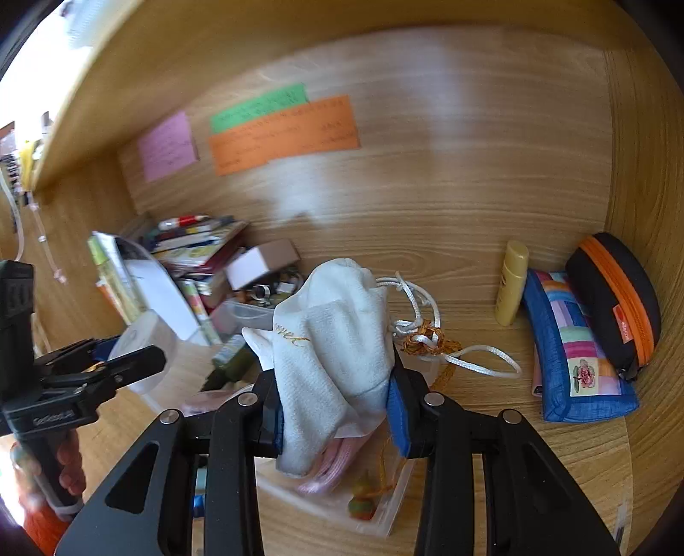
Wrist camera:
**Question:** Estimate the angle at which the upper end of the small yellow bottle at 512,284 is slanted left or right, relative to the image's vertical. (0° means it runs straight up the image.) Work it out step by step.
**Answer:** Ends: upper 518,241; lower 502,326
Result: 11 deg right

